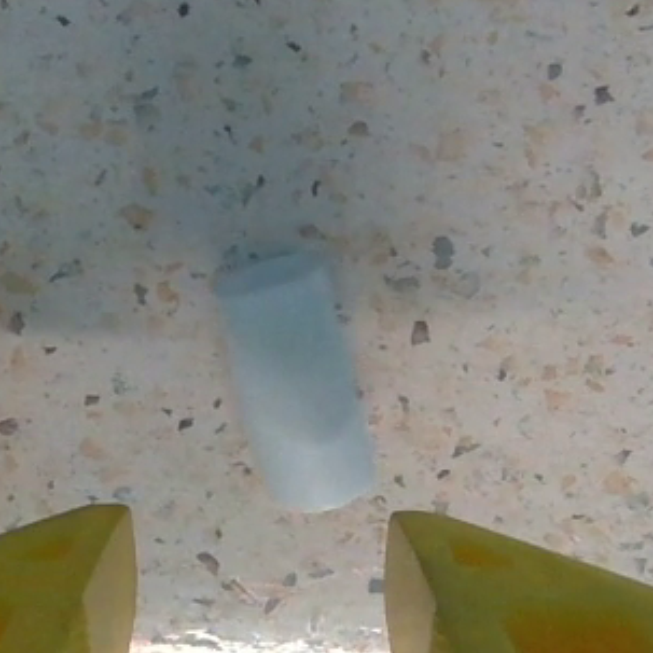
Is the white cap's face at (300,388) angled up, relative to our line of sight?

no

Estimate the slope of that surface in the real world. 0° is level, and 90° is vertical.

1 degree

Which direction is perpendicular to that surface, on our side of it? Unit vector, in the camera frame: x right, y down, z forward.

[0.10, 0.29, -0.95]

